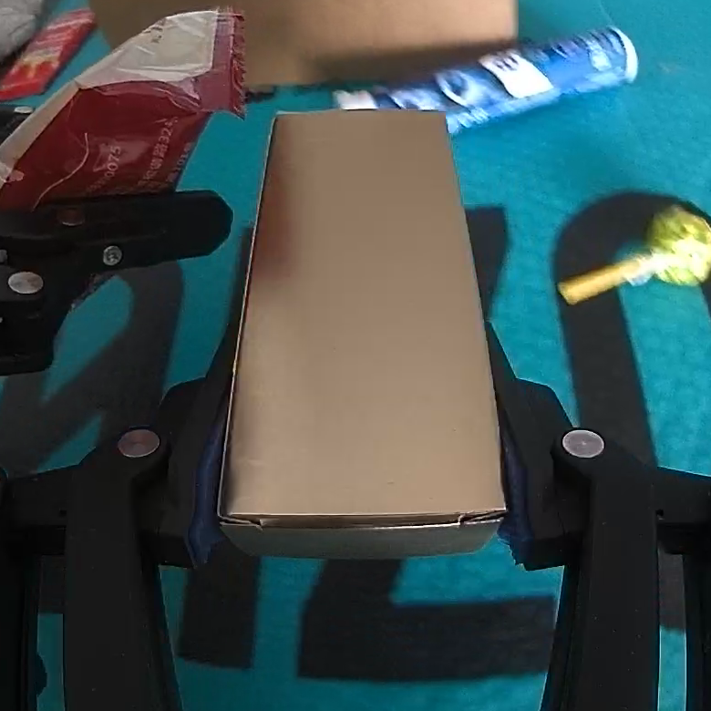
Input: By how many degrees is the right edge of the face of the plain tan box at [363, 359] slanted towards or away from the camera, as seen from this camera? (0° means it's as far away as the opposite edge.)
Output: 1° towards
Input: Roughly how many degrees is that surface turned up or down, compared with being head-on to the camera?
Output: 25° up
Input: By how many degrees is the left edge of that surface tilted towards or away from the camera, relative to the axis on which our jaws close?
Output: 2° away
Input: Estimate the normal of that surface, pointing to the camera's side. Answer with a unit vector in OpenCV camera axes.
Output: [-0.03, -0.43, -0.90]
